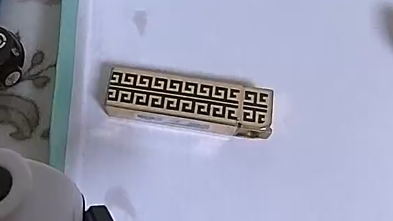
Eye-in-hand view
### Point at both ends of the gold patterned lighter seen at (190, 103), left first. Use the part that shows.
(105, 86) and (274, 120)

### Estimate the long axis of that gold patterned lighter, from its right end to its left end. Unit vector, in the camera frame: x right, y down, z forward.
[-0.98, -0.19, 0.00]

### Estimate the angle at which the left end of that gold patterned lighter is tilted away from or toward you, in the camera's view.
Away by 1°.

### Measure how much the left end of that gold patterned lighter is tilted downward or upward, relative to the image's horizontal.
Up by 11°.

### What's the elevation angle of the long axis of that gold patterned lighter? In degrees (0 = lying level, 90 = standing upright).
1°.

